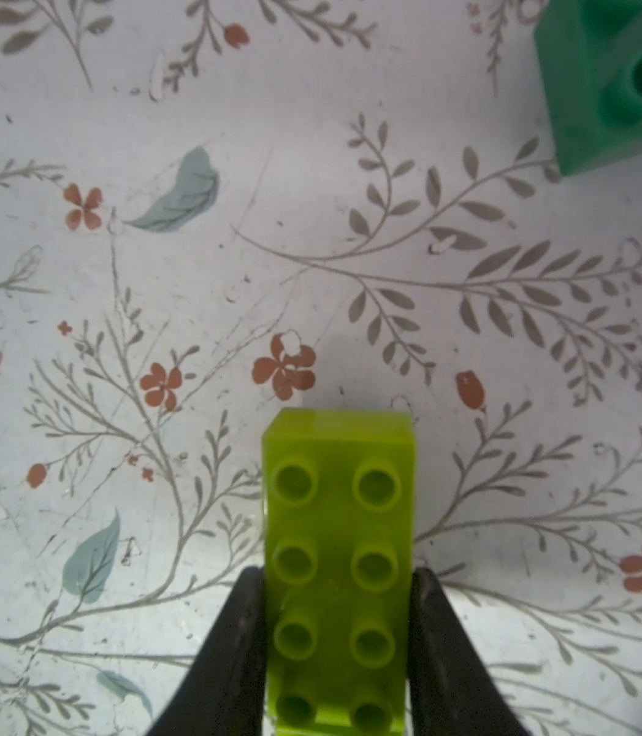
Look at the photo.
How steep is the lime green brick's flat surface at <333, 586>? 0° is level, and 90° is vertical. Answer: 4°
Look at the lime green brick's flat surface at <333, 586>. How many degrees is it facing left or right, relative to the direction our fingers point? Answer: 4° left
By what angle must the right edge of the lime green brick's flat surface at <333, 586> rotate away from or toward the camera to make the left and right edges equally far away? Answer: turn it 5° away from the camera
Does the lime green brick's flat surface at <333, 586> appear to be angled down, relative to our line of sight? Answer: yes
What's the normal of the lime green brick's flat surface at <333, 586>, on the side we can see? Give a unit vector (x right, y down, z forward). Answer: x=-0.11, y=0.12, z=-0.99
